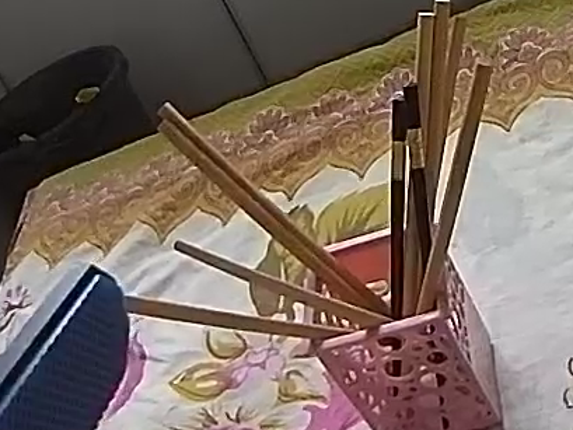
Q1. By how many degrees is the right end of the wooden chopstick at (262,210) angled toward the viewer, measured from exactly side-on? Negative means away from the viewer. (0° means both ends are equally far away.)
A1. 3

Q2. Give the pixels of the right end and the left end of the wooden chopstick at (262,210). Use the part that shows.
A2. (371,305) and (157,111)

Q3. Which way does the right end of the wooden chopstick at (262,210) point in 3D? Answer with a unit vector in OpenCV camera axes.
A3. [0.75, 0.67, -0.03]

